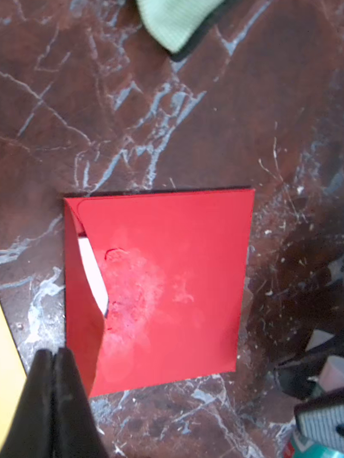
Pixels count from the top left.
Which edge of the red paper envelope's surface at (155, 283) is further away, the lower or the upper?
lower
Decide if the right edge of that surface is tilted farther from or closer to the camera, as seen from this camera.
farther
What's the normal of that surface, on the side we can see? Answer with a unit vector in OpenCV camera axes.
(0.54, 0.25, -0.81)
